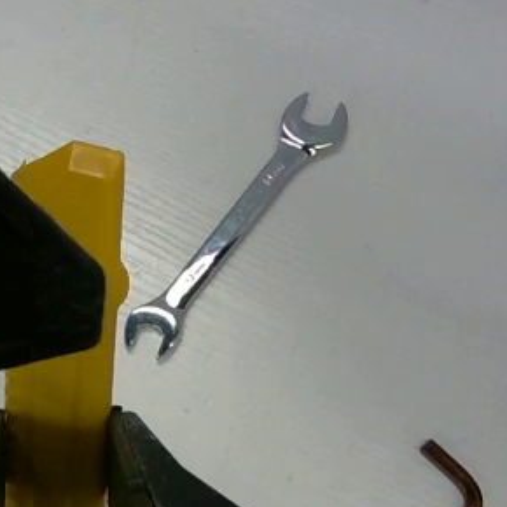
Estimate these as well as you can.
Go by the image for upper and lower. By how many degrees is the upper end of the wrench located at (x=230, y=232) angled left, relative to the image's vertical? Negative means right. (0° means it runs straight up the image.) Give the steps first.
Ends: upper (x=335, y=97); lower (x=136, y=353)
Result: -38

